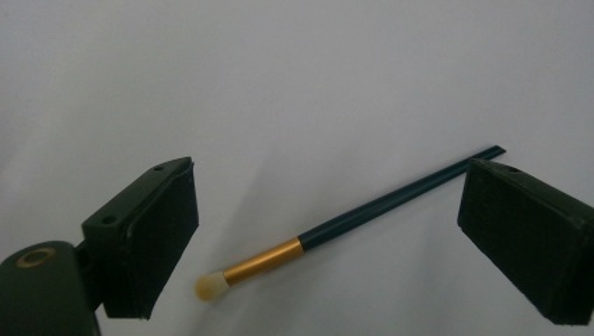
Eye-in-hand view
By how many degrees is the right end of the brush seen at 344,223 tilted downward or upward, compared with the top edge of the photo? upward by 26 deg
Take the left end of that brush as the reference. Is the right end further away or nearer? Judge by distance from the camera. further away
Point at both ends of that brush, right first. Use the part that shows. 502,147 and 196,293
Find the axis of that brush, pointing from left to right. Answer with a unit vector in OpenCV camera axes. (0.91, -0.40, 0.14)
